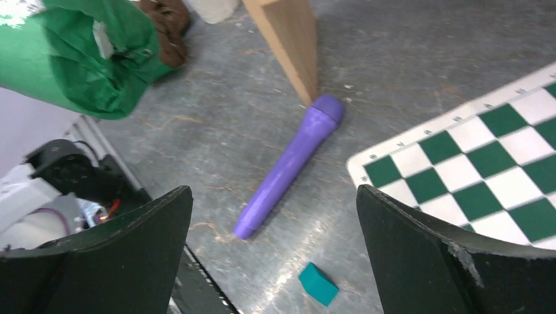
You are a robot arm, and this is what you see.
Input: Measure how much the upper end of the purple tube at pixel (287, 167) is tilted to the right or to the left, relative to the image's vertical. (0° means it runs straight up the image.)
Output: to the right by 35 degrees
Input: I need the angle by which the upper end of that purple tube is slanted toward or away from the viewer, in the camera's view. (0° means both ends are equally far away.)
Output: 0 degrees
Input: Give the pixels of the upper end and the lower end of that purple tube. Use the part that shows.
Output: (335, 98) and (238, 237)
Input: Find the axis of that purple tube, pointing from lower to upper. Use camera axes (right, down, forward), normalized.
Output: x=0.57, y=-0.82, z=0.02
